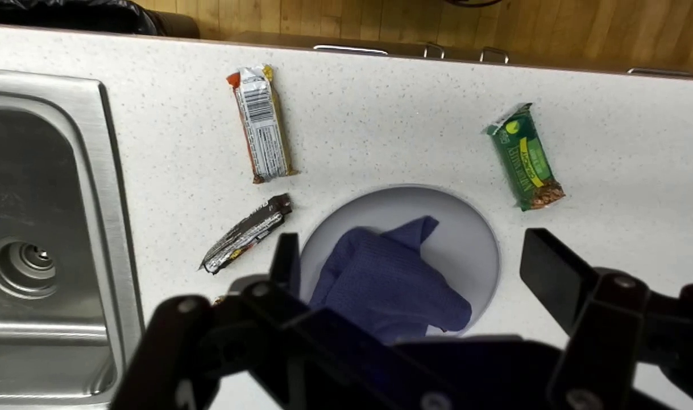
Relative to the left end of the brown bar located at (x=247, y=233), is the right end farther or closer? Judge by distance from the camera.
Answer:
Closer
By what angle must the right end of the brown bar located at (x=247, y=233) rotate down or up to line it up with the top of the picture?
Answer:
Turn it 40 degrees down
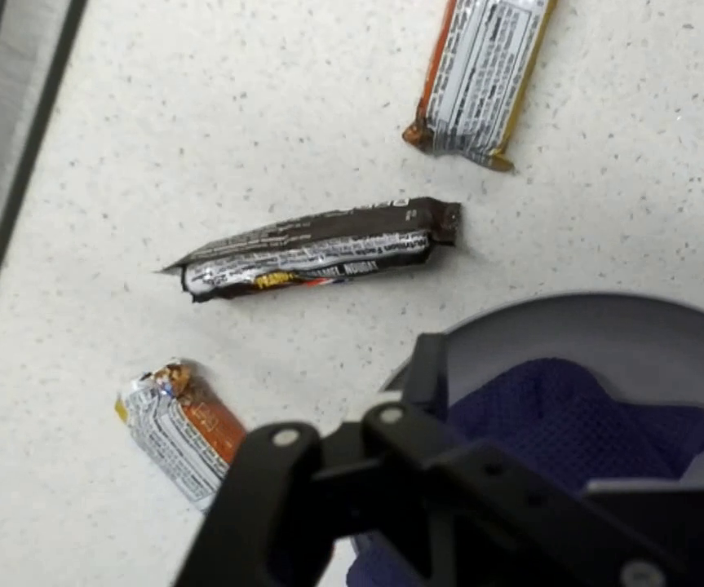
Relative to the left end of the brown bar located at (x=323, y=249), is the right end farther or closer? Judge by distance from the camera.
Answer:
Closer
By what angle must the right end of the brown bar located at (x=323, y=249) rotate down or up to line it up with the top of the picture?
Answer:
Turn it 11 degrees down
